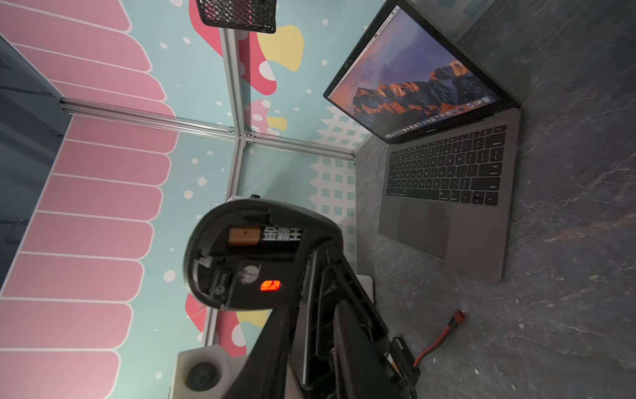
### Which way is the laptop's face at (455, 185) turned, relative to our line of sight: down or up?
up

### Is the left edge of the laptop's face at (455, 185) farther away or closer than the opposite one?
farther away

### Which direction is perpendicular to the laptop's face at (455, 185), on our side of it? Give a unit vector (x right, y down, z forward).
[-0.97, -0.10, -0.22]

